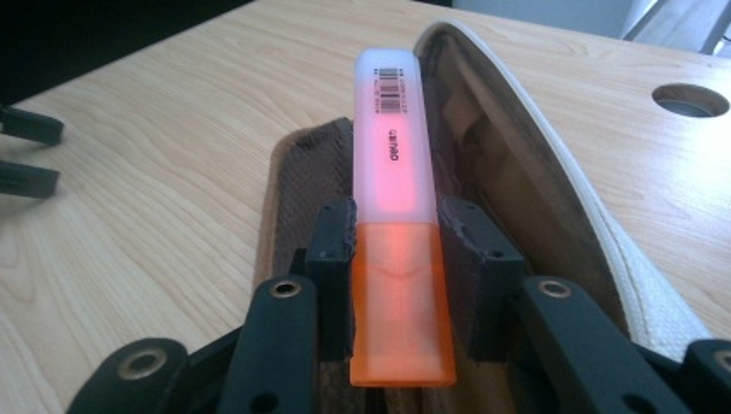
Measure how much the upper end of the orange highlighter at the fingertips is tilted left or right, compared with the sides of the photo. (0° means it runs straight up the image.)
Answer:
left by 4 deg
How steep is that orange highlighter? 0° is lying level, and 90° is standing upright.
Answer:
11 deg
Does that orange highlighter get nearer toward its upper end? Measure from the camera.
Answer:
no
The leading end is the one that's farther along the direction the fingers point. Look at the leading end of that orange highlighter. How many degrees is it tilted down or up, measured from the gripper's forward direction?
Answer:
up by 40 deg
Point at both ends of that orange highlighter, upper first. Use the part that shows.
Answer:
(x=384, y=48) and (x=406, y=386)
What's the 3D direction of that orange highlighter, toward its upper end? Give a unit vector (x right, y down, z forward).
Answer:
[-0.02, -0.85, 0.53]
